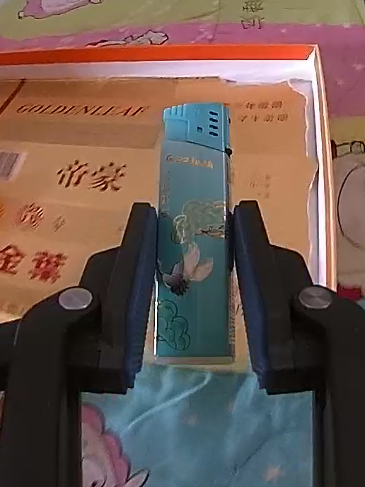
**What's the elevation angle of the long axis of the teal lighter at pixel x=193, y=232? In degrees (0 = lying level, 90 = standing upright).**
16°

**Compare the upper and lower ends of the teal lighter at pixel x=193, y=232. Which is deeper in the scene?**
upper

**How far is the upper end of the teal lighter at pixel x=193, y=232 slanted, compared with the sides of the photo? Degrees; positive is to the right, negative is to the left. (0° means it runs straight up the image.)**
1

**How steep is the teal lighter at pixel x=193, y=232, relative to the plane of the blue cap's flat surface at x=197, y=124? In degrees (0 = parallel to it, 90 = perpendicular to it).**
4°

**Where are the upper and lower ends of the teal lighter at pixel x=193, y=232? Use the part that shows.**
x=195, y=102 and x=190, y=361

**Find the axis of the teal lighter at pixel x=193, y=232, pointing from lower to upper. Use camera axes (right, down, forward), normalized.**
(0.03, -0.97, 0.26)

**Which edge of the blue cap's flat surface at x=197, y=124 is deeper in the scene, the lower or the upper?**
upper

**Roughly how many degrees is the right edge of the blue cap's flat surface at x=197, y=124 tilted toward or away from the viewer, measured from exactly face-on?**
3° toward

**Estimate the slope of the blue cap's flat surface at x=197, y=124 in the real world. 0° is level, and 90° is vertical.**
13°

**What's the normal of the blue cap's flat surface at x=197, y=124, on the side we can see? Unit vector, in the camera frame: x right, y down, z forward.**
(-0.08, -0.32, -0.94)

